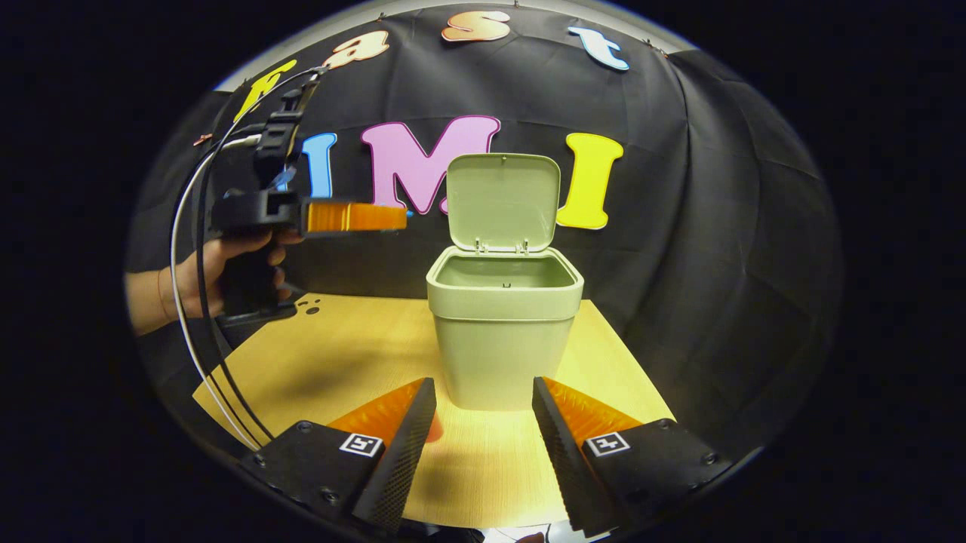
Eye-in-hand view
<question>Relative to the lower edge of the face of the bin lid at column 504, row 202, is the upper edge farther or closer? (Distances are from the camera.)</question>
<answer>closer</answer>
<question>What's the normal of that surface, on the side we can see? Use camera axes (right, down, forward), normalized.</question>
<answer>[-0.05, 0.50, -0.86]</answer>
